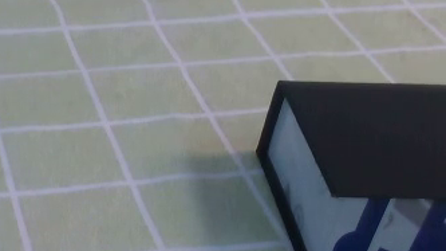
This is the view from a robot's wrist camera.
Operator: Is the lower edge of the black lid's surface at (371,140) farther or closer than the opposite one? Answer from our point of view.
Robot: closer
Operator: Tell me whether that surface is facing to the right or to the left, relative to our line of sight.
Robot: right
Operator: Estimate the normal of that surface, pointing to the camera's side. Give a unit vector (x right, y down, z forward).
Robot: (0.19, -0.77, -0.61)
